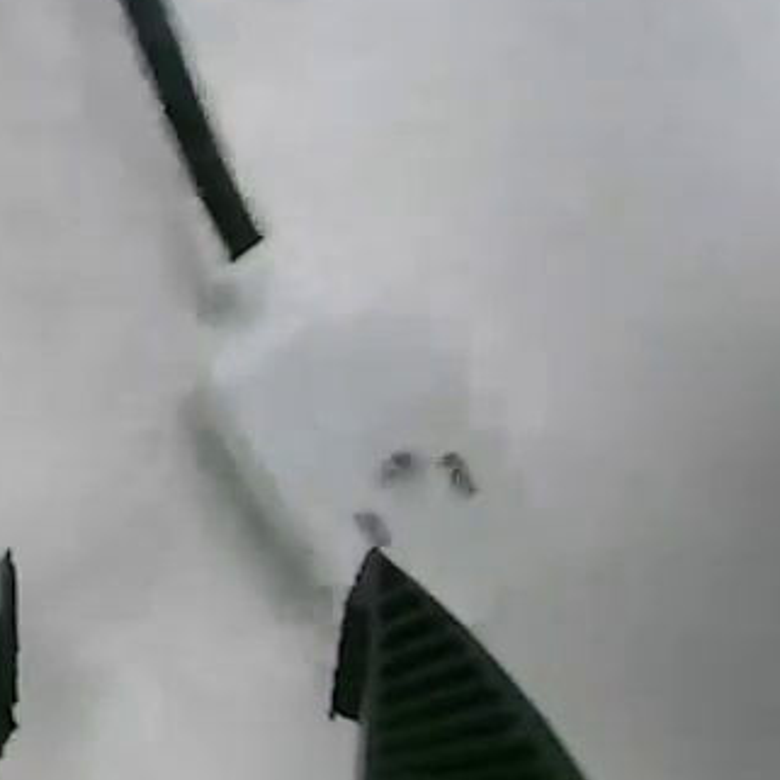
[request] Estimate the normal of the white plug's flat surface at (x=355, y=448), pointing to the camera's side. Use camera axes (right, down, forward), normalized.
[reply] x=0.27, y=0.35, z=-0.90
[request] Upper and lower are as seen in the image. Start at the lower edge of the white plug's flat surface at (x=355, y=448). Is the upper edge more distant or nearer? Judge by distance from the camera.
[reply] Nearer.
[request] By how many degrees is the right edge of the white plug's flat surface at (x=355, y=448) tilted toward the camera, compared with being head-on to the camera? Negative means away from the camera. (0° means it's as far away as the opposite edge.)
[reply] -15
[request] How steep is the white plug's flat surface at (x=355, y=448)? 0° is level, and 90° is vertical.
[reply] 1°.
